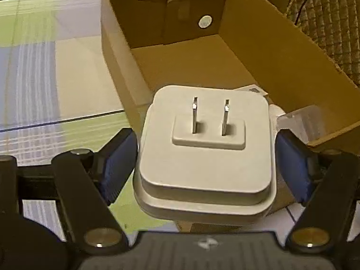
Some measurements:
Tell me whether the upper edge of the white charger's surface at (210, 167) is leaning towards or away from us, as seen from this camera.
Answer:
Away
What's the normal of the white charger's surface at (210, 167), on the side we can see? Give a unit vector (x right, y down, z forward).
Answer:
(-0.05, -0.58, -0.81)
